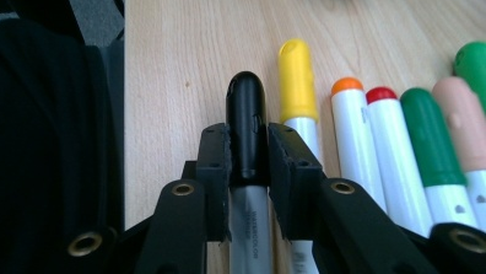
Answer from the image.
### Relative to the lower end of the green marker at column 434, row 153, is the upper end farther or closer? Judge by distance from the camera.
farther

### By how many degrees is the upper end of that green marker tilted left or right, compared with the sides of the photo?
18° left

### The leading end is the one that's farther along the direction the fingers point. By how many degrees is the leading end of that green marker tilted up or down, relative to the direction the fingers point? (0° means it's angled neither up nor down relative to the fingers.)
48° up

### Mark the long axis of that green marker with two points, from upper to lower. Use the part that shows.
column 413, row 88 and column 458, row 226

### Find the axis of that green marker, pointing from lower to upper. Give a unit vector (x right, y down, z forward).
x=0.00, y=-0.92, z=0.38

